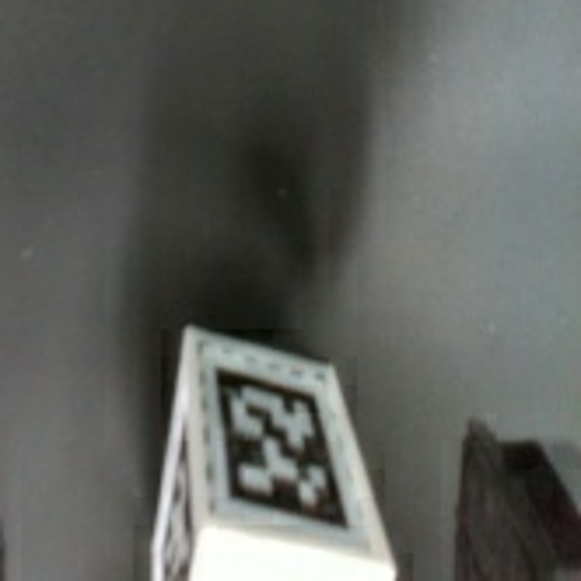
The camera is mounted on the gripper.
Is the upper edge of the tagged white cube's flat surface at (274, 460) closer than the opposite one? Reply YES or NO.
NO

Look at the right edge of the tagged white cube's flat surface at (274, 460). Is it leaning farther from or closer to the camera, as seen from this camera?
Farther.

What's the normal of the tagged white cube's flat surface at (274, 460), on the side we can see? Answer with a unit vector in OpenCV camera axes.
[0.29, -0.86, -0.43]

